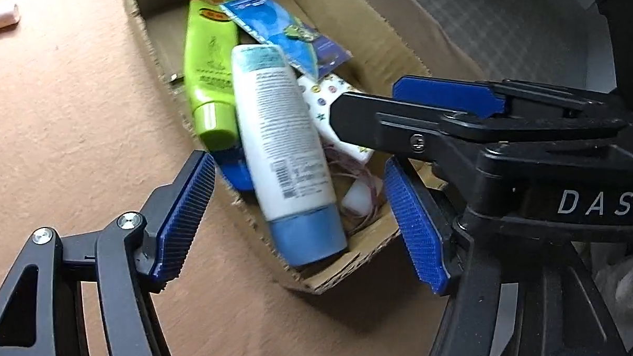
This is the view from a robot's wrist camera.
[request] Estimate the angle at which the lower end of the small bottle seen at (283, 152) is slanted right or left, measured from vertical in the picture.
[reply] 16 deg right.
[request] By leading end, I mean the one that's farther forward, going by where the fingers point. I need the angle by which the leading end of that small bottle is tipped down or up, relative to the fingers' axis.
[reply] 48 deg up.
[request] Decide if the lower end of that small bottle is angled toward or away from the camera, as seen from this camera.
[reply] Toward.
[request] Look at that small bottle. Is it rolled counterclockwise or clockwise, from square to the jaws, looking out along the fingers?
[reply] Counterclockwise.
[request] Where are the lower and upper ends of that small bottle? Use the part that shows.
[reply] (316, 261) and (253, 42)
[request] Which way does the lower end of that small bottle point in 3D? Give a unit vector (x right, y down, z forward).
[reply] [0.29, 0.95, -0.11]
